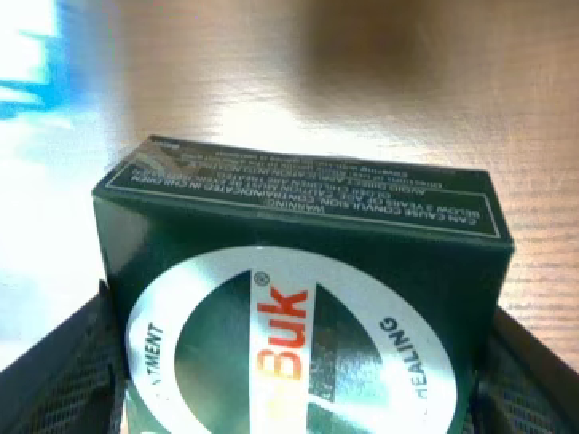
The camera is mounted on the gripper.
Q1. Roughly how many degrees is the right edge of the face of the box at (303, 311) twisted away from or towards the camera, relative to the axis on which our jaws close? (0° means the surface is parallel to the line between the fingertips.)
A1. 8 degrees towards the camera

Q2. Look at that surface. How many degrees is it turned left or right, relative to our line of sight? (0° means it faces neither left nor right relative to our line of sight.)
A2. 10 degrees left

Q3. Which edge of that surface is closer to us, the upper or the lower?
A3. the upper edge

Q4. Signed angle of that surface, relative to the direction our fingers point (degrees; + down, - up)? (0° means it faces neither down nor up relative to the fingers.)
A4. -4

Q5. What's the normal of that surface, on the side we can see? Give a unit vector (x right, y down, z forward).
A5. (-0.15, 0.48, -0.86)

